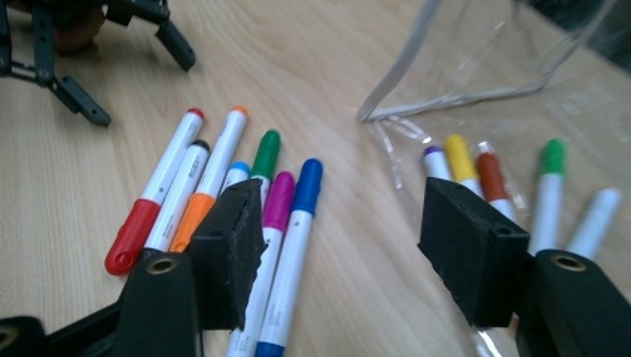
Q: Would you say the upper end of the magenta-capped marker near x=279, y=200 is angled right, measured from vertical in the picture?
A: Yes.
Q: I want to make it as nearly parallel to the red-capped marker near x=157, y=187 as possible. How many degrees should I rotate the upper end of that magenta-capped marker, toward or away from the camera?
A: 0°.
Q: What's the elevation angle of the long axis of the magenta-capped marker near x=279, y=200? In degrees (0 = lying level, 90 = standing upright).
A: 0°.
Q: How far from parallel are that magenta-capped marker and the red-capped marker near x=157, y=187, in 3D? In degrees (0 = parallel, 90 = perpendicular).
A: 1°.
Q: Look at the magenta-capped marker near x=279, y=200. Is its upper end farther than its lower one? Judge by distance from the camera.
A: Yes.
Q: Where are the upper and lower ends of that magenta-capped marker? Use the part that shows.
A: x=287, y=171 and x=272, y=230
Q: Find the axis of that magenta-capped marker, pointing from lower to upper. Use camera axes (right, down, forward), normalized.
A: x=0.16, y=-0.81, z=0.56
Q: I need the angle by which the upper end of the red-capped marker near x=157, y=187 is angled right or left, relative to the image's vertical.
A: 26° right.
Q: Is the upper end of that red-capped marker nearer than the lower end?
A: No.
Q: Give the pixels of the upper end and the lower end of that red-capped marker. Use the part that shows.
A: x=196, y=108 and x=114, y=274
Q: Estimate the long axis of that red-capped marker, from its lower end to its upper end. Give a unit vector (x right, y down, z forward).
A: x=0.14, y=-0.81, z=0.57
